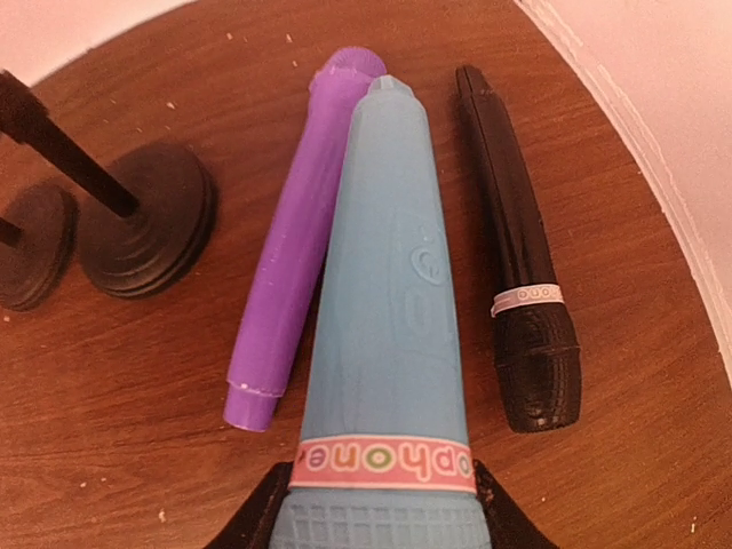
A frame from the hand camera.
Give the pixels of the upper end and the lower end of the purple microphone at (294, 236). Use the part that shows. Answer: (355, 45) and (248, 430)
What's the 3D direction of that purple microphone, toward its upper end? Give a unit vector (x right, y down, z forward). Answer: x=0.22, y=-0.96, z=0.19
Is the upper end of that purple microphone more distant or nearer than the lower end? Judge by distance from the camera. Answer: more distant
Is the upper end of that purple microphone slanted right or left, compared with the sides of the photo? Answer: right
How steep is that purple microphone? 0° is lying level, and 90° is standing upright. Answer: 4 degrees
